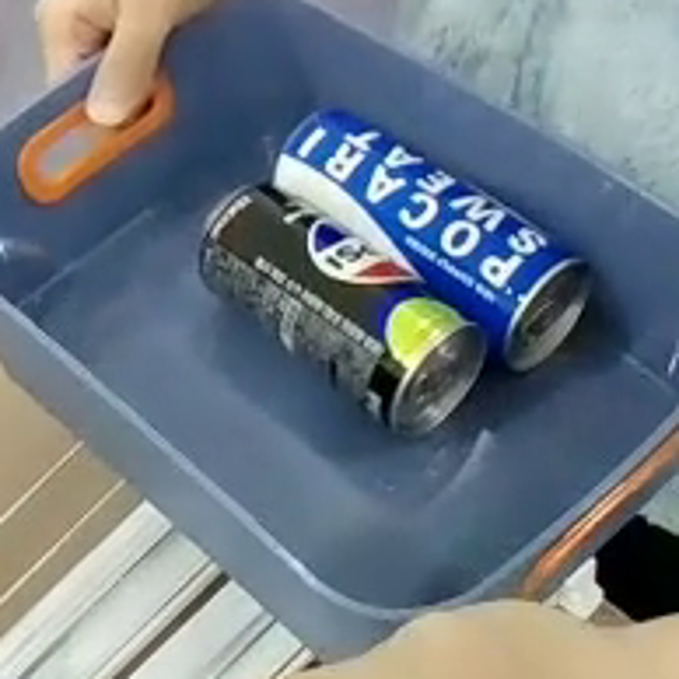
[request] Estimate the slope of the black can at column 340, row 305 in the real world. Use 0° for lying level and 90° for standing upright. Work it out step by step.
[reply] Ends: right column 465, row 397; left column 212, row 215
Axis, left to right (right, down, forward): x=0.71, y=0.54, z=-0.46
Up: x=-0.15, y=-0.59, z=-0.79
Result: 3 deg
